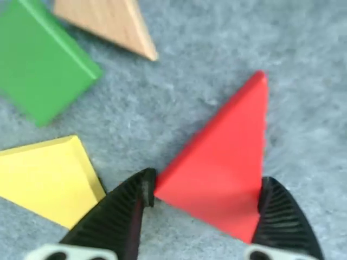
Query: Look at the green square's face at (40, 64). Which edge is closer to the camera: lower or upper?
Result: the upper edge
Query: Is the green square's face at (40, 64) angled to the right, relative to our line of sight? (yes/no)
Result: no
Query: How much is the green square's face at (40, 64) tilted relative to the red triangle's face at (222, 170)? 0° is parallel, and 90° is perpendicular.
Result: 6 degrees
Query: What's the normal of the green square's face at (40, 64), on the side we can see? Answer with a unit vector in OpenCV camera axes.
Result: x=-0.15, y=0.50, z=-0.85
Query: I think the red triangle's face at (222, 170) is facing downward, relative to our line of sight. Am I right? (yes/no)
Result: yes
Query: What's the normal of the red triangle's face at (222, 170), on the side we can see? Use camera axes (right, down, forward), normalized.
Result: x=-0.06, y=0.47, z=-0.88
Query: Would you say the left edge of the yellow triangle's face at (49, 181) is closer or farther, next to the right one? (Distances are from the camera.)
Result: farther
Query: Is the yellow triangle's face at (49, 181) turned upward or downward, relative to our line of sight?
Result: downward
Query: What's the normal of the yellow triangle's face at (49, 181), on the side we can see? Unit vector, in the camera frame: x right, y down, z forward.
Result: x=-0.15, y=0.51, z=-0.85
